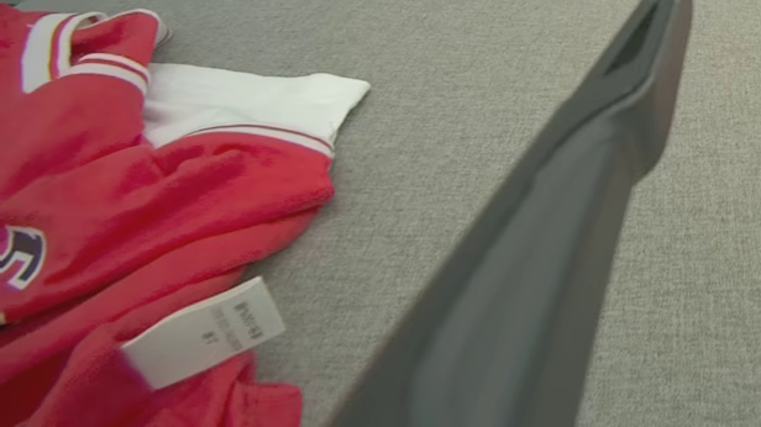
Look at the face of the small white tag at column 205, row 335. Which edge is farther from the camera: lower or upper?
lower
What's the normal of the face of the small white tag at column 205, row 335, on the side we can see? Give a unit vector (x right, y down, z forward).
(0.34, 0.63, -0.70)
